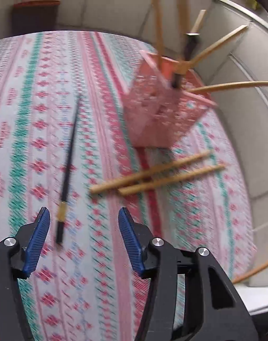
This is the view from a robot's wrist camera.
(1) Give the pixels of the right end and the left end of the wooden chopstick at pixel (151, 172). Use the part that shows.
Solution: (210, 151) and (89, 191)
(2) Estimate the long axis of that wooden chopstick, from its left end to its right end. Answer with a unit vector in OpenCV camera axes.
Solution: (0.82, -0.23, 0.52)
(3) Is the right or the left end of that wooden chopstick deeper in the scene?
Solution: the right end
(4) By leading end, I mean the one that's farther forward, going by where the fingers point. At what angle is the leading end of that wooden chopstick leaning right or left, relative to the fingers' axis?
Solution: right by 73°
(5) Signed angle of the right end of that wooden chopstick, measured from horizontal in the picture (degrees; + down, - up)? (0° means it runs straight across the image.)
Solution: -18
